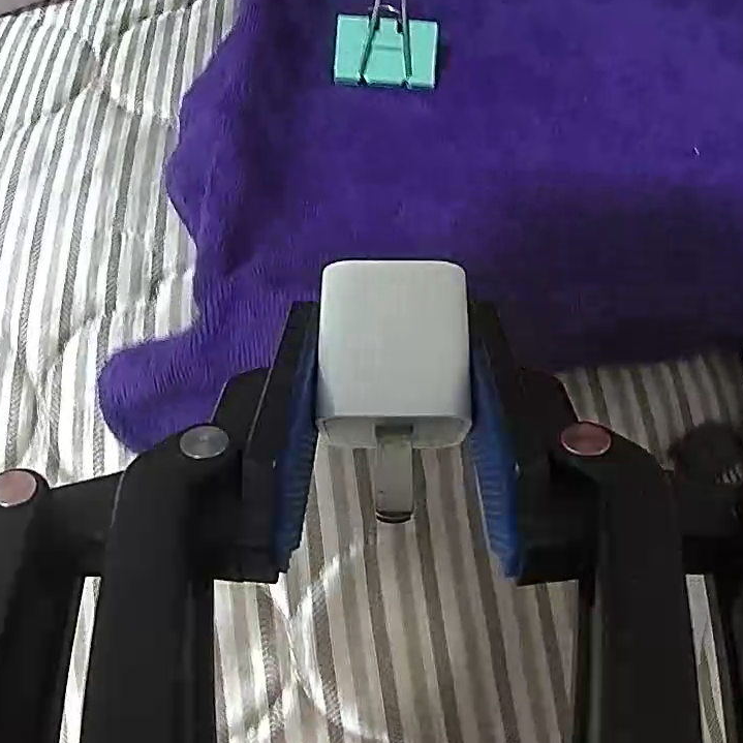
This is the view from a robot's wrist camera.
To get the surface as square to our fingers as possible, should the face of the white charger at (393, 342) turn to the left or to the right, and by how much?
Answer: Turn it left by 2 deg.
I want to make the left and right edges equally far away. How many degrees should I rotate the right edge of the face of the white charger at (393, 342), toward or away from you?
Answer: Turn it toward me by 2 deg.
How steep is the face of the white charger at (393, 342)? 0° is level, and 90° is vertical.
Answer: 8 deg.
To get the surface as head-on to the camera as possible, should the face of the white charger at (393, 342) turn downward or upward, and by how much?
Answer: Turn it down by 14 deg.
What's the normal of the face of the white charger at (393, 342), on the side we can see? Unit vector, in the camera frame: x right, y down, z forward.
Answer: [0.01, -0.19, -0.98]
